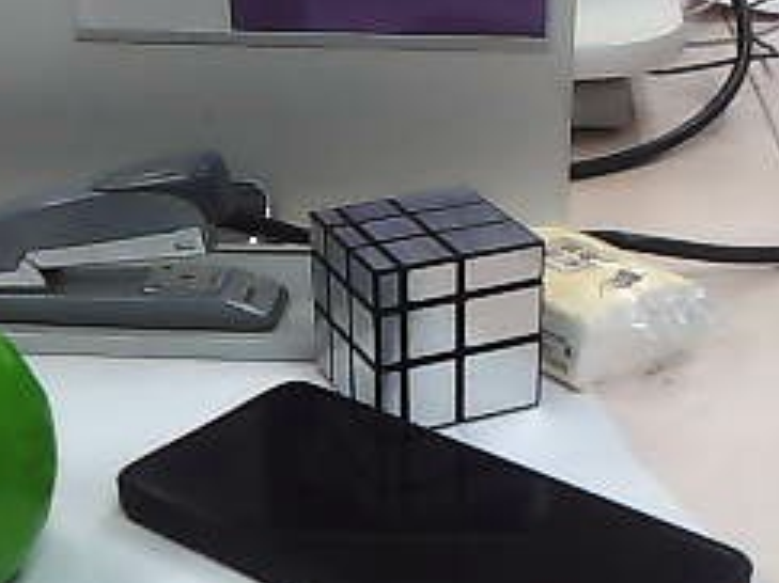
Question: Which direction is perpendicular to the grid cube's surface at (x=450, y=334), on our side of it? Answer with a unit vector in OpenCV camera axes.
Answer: [0.38, 0.36, -0.85]

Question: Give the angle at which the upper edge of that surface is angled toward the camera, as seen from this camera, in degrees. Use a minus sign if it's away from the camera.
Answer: 25

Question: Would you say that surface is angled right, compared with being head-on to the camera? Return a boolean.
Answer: True

